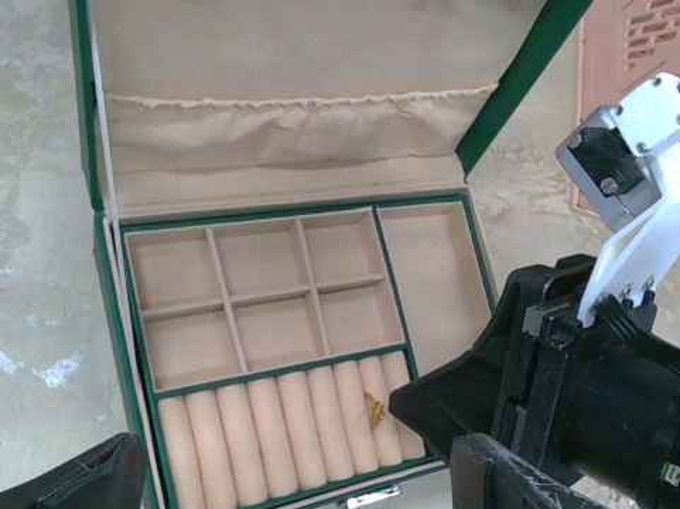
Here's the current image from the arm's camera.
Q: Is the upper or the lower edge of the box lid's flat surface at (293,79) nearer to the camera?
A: upper
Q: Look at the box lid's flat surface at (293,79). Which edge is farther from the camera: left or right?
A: right
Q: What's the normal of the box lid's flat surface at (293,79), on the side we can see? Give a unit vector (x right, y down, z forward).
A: [0.36, 0.78, -0.50]
